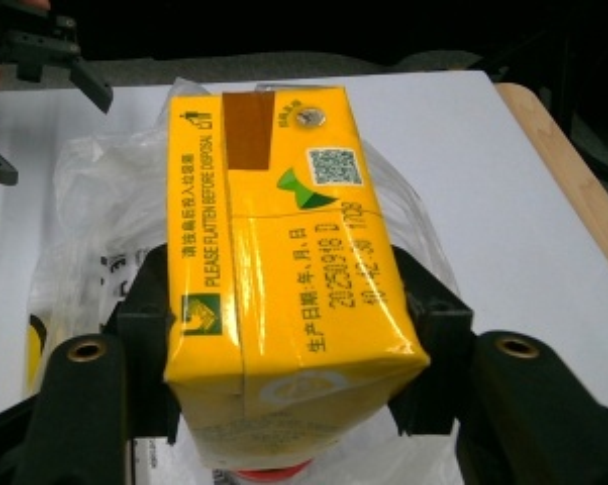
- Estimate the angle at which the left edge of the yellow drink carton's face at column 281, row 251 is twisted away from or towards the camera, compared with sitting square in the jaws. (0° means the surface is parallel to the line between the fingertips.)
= 2 deg away
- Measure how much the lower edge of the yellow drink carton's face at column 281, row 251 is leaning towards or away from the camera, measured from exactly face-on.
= 27 deg towards
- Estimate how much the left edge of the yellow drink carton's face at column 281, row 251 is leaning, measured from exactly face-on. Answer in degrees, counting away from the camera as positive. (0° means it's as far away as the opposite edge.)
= -5
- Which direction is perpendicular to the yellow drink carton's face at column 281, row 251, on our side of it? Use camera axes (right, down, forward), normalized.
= [0.11, -0.48, -0.87]
